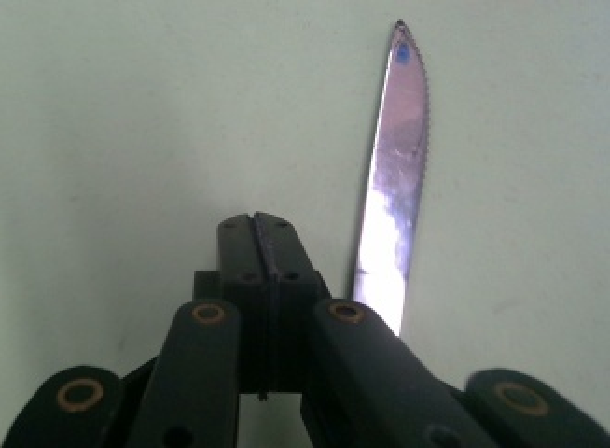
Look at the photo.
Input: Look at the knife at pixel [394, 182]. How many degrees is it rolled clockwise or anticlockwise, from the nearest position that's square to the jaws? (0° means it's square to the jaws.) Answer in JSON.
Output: {"direction": "clockwise", "degrees": 11}
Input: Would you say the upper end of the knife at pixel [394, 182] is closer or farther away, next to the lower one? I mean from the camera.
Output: farther away
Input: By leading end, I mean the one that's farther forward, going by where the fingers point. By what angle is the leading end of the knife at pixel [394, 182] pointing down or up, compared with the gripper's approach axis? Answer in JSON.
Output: {"direction": "up", "degrees": 65}
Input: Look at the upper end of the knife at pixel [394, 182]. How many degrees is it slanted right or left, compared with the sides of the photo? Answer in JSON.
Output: {"direction": "right", "degrees": 7}
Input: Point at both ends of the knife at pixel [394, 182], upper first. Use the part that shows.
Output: [414, 20] and [375, 329]
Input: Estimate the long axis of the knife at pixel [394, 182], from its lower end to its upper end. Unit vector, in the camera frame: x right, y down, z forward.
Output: [0.15, -0.98, 0.16]
